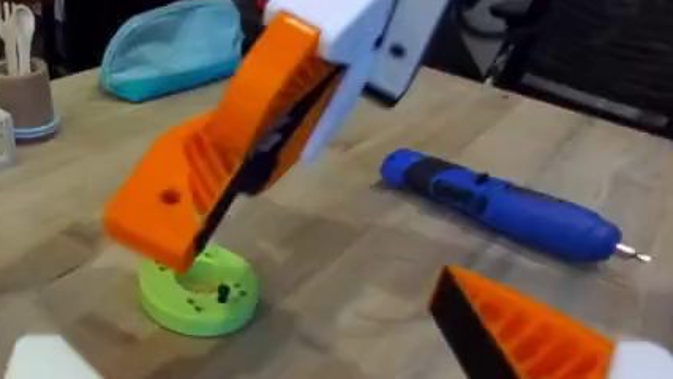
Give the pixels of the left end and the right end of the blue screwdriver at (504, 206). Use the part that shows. (387, 157) and (645, 266)
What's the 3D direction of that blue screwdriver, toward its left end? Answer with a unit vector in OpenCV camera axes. x=-0.83, y=-0.42, z=0.36
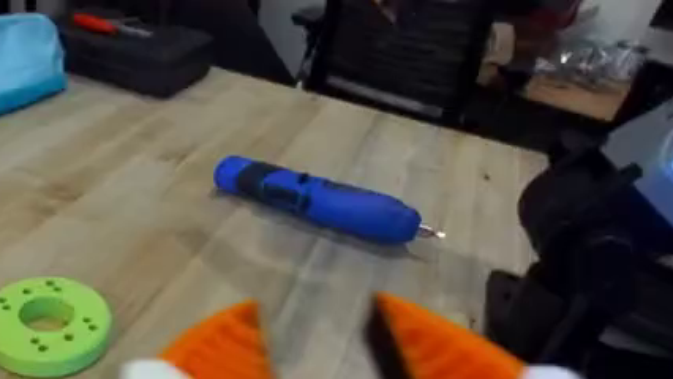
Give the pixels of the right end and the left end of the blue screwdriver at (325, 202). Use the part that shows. (443, 238) and (216, 168)
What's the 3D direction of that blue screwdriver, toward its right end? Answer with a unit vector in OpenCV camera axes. x=0.94, y=0.31, z=-0.13
